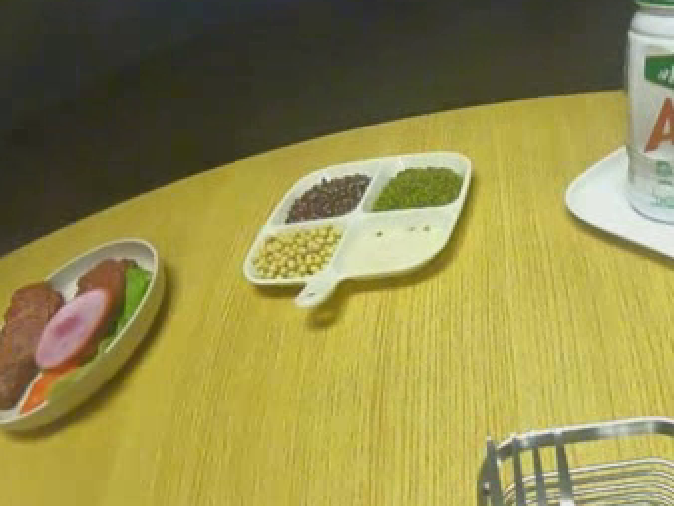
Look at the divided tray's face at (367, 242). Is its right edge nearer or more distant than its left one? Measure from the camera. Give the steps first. Normal (right, down, forward): x=-0.32, y=-0.73, z=-0.60
Result: nearer
